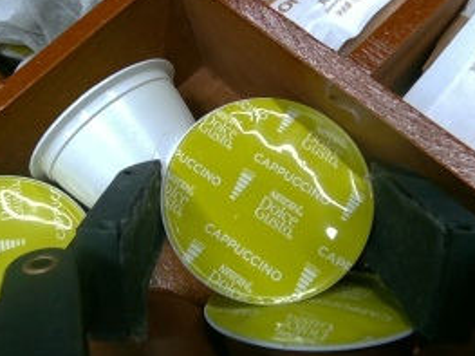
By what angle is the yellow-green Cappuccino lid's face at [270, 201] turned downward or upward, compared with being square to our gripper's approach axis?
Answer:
Up by 37°.
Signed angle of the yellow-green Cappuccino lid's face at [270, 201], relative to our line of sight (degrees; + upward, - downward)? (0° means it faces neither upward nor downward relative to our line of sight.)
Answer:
14
